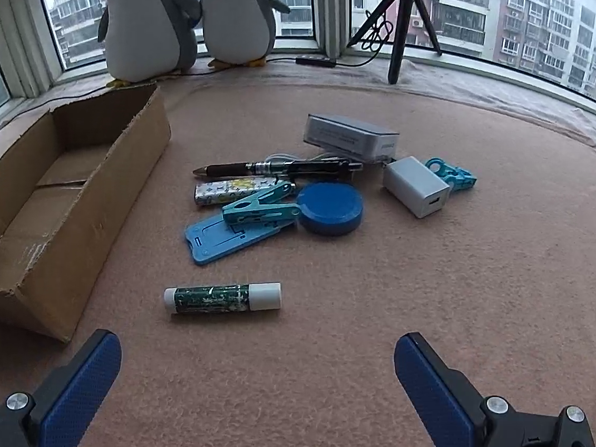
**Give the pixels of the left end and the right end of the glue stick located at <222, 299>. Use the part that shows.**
<164, 300> and <281, 297>

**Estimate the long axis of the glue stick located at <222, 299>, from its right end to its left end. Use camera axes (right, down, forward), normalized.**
[-1.00, 0.06, -0.06]

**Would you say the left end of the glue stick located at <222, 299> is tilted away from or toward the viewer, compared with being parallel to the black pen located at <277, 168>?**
Toward the viewer.

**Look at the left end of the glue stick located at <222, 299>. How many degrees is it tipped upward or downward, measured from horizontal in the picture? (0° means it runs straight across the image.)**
2 degrees downward.

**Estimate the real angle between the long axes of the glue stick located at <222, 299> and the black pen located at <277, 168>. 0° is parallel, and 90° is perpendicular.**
17 degrees.

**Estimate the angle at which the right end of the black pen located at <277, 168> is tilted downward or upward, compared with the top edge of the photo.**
2 degrees upward.

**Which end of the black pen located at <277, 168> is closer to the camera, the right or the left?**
The right end.

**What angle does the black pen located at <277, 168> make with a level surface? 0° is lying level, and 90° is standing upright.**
8 degrees.

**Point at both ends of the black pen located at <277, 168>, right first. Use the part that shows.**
<362, 166> and <193, 173>

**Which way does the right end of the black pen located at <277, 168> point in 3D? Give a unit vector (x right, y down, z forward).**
[0.98, 0.01, -0.22]

